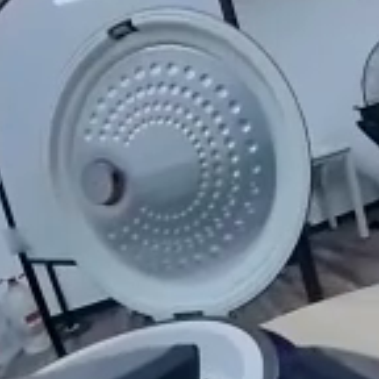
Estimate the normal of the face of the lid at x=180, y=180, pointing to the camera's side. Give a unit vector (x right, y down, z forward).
(-0.46, 0.17, -0.87)
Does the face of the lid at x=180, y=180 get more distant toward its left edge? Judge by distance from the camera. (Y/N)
Y
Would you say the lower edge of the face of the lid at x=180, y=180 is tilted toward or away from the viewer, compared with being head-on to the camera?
Away from the viewer
